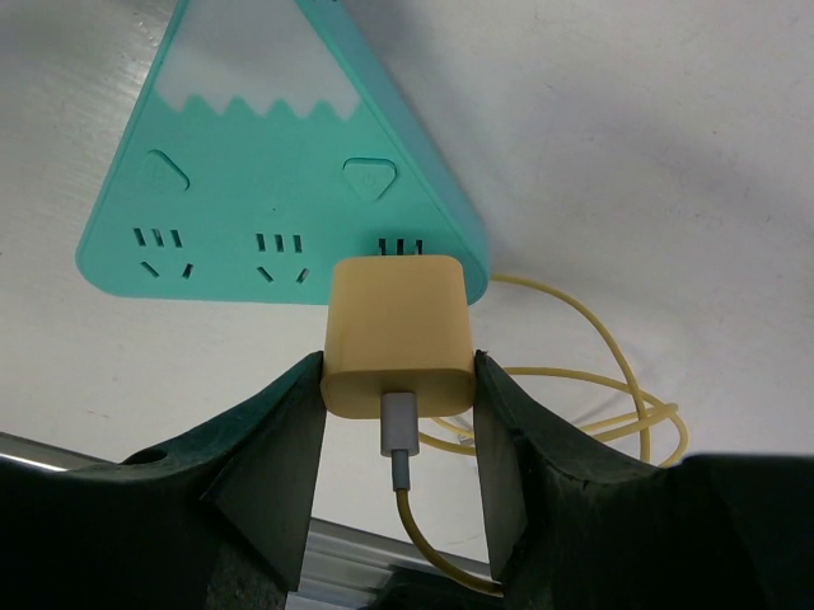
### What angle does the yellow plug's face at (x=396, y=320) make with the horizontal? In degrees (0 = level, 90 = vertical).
68 degrees.

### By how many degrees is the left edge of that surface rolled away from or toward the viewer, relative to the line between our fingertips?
0 degrees.

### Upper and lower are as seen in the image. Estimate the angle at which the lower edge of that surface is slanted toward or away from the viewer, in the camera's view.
Toward the viewer by 35 degrees.

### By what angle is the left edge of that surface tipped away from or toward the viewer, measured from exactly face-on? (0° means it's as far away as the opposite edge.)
Away from the viewer by 4 degrees.

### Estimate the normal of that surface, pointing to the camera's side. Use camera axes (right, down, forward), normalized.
[-0.03, -0.60, -0.80]

